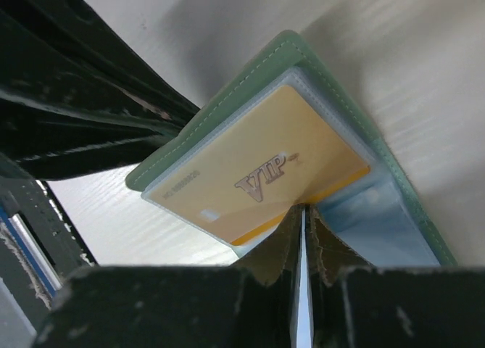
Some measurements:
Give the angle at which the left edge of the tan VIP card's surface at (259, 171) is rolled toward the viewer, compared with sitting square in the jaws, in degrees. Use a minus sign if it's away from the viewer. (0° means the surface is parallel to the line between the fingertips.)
3
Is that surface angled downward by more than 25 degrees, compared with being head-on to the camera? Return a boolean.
true
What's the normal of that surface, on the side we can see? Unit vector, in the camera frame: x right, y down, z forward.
[-0.11, 0.65, -0.75]
